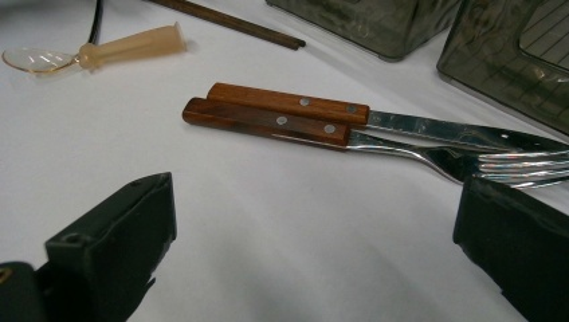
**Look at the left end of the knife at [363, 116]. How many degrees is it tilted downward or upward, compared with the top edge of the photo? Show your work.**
Ends: left [208, 89]; right [567, 153]
Result: Upward by 10°

